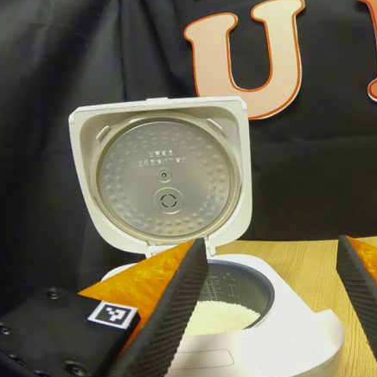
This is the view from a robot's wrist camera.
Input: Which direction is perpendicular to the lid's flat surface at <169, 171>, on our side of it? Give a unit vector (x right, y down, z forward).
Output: x=0.06, y=0.40, z=-0.92
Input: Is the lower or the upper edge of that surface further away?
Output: lower
